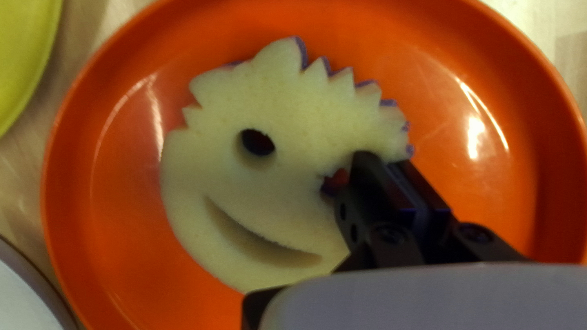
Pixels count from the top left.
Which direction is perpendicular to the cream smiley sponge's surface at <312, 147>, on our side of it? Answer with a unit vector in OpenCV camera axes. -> (-0.10, 0.34, -0.94)
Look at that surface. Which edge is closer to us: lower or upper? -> upper
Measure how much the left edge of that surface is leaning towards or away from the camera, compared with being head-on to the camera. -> away by 3°
